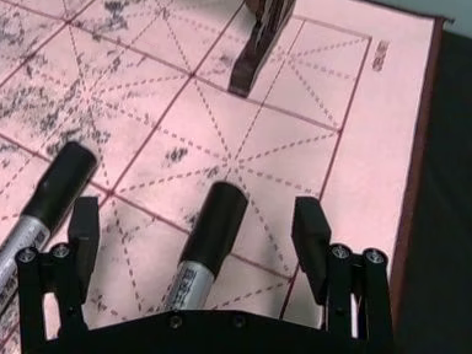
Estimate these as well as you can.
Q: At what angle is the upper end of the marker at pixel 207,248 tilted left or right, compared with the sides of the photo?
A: right by 22 degrees
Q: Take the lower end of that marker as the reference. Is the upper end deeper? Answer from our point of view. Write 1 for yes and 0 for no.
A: 1
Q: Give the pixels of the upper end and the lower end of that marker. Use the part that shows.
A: 233,185 and 178,317
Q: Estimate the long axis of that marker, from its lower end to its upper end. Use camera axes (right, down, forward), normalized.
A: [0.34, -0.79, 0.51]
